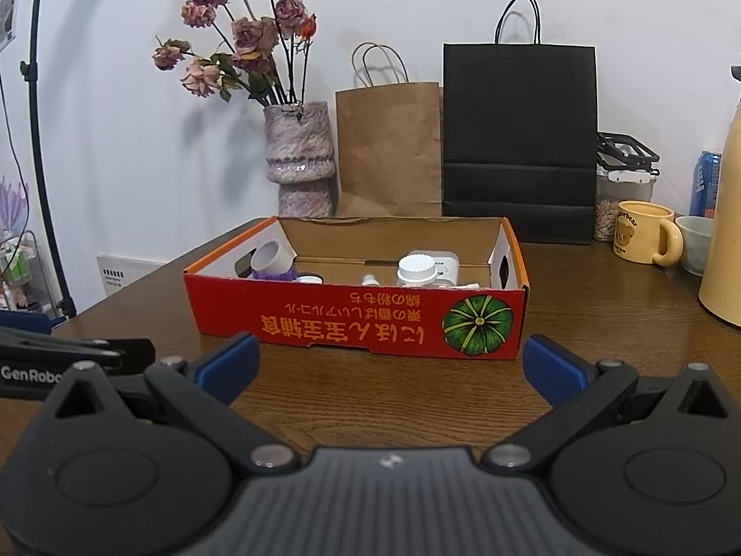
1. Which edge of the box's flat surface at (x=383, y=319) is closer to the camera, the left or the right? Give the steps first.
Normal (right, down, forward): x=-0.22, y=0.43, z=-0.87
Result: Right
